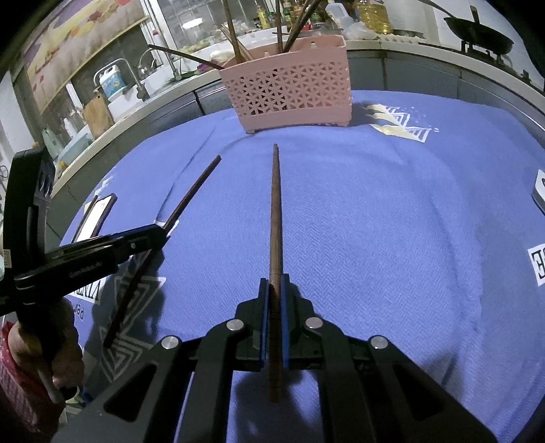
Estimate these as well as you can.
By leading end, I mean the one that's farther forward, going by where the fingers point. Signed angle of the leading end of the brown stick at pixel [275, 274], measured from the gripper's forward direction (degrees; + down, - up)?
-39
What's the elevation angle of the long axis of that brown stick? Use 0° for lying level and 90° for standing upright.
0°.
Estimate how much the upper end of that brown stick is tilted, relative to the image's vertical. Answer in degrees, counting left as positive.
0
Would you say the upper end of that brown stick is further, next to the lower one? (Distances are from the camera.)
Yes.
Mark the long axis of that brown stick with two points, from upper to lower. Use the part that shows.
[276, 143] and [274, 402]
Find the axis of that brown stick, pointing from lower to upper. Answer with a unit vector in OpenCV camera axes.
(0.01, -0.77, 0.64)
